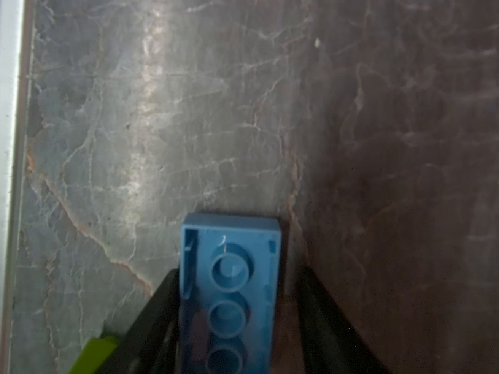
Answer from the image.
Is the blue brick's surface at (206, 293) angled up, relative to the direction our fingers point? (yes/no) yes
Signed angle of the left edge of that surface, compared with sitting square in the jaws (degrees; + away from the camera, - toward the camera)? 2
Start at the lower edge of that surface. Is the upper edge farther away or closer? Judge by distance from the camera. closer
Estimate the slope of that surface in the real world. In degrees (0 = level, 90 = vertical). 5°
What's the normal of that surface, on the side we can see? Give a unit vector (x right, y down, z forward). (0.03, 0.22, -0.98)
